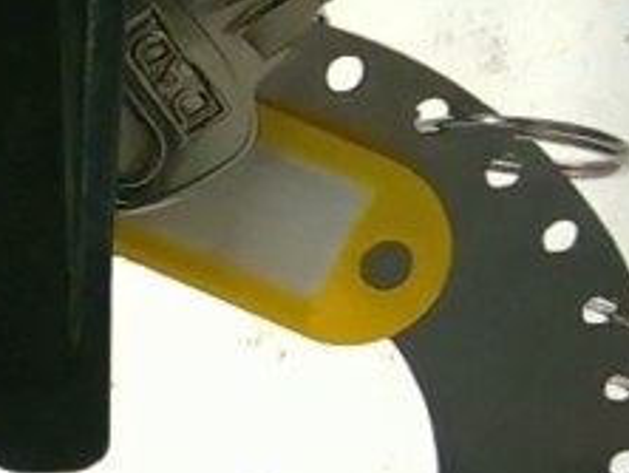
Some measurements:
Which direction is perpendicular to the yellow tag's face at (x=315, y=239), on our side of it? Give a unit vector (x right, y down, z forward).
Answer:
x=0.45, y=0.21, z=-0.87
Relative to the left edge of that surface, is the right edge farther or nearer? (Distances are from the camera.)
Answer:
Farther.
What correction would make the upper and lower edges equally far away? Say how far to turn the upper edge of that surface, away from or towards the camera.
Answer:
Turn it 14° away from the camera.
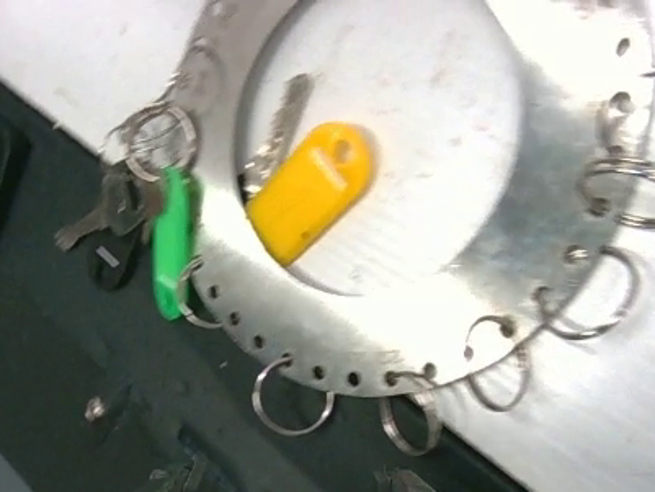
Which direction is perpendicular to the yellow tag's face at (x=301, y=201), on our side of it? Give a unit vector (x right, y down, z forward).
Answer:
x=-0.51, y=0.03, z=-0.86
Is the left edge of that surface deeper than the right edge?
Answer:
Yes.
